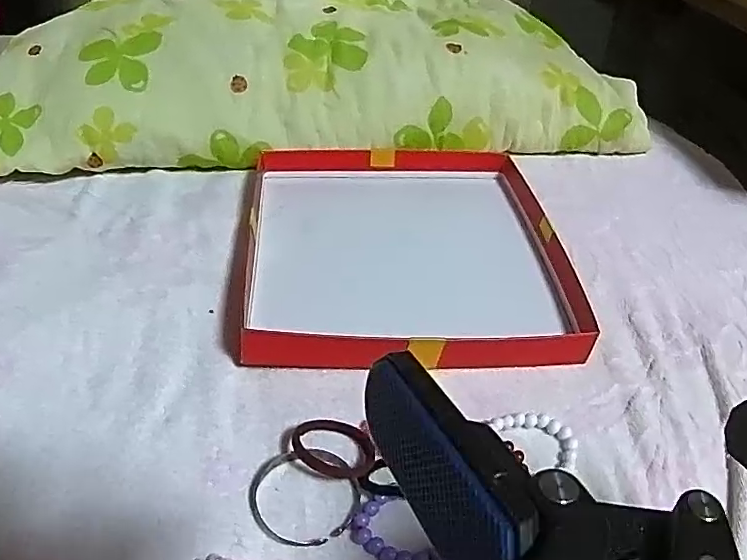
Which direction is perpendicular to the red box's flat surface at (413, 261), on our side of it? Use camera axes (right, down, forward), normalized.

[0.12, -0.77, -0.63]

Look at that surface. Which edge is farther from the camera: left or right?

Right

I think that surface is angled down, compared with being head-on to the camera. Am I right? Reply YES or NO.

NO

